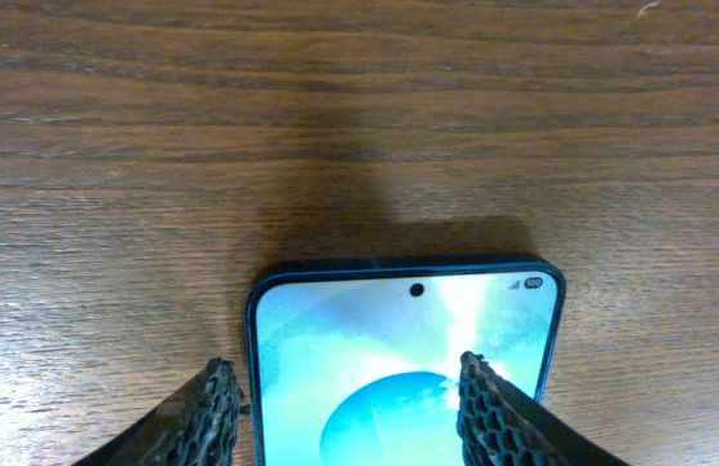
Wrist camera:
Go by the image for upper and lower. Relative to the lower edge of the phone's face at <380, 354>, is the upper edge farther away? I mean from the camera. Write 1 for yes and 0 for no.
0
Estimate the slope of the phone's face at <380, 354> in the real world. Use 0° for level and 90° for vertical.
2°
